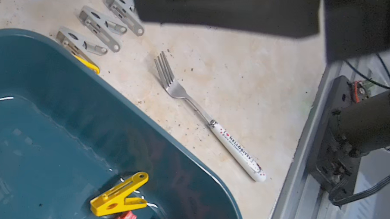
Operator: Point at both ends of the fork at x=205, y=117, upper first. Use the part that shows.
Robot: x=150, y=63 and x=266, y=179
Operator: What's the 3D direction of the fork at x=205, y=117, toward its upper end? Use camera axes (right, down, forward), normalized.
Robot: x=-0.67, y=-0.71, z=-0.21
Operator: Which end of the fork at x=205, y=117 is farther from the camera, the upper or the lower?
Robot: lower
